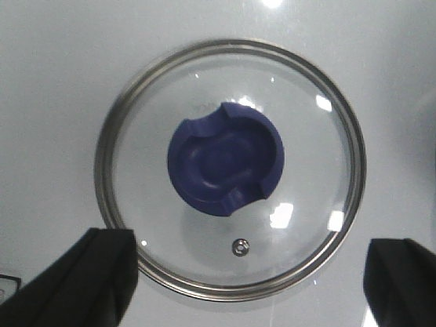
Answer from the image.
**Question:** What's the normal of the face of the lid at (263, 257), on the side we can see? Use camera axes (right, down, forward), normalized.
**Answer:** (-0.10, -0.11, -0.99)

